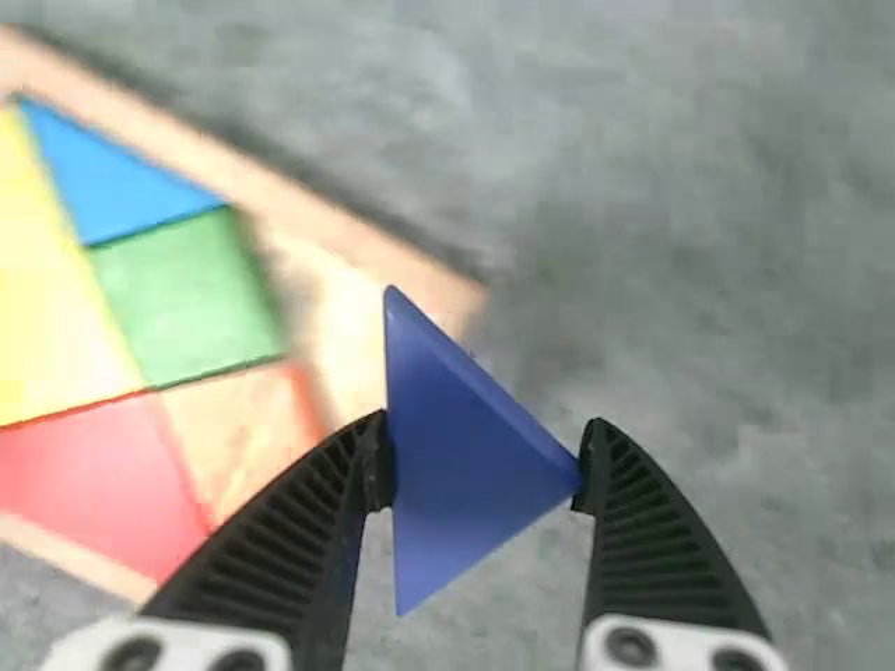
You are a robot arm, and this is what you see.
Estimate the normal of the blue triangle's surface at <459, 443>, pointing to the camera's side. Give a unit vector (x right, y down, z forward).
x=-0.23, y=0.45, z=-0.86
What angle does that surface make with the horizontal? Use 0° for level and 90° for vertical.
17°
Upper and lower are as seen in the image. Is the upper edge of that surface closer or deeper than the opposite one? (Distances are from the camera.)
Closer
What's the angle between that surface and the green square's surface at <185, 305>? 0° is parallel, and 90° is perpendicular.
18°
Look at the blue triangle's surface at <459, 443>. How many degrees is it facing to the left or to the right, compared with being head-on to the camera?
Left by 15°
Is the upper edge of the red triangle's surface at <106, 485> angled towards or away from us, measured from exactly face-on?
Towards
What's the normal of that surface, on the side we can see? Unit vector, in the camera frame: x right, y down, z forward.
x=-0.04, y=0.26, z=-0.96
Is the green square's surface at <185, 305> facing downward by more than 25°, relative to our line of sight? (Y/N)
N
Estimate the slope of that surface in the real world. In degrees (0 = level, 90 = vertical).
0°
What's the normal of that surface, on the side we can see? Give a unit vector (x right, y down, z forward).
x=-0.01, y=0.26, z=-0.97
